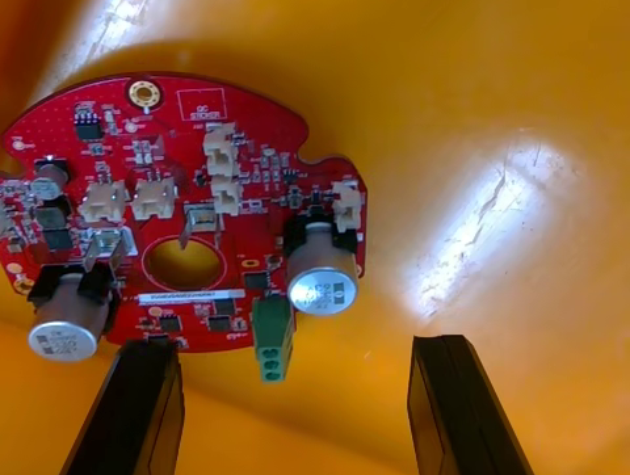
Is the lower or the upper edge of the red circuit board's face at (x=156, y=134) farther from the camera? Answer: the lower edge
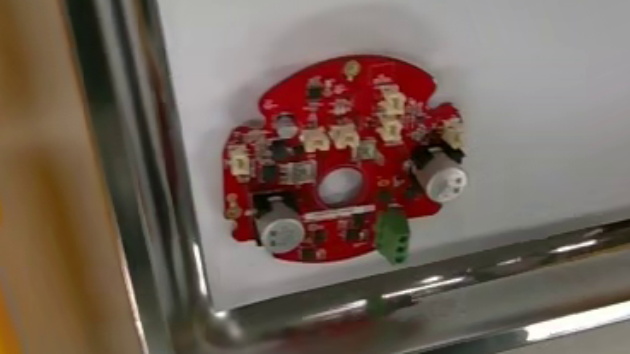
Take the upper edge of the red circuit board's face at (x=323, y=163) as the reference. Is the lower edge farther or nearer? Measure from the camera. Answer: farther
